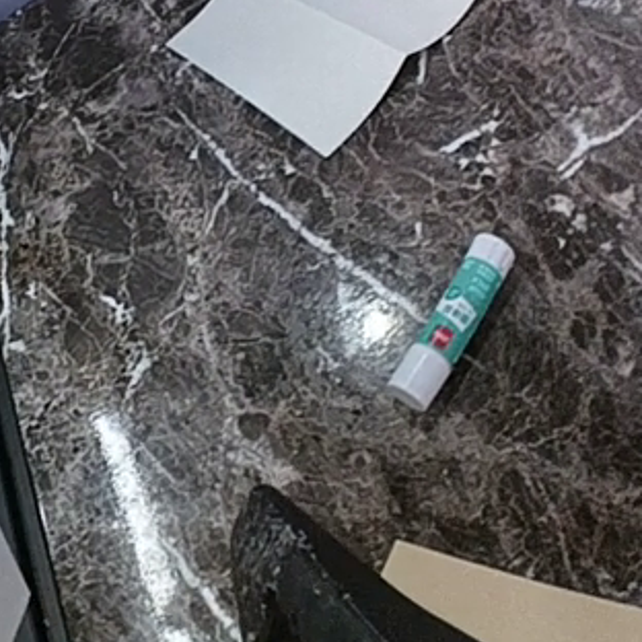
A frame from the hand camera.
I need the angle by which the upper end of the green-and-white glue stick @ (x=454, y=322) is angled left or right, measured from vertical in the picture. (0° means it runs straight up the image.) Right by 31°
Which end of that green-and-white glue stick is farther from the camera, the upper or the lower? Upper
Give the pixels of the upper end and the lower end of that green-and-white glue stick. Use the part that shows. (x=501, y=239) and (x=402, y=402)
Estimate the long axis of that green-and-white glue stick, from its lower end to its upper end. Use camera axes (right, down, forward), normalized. [0.57, -0.79, 0.23]
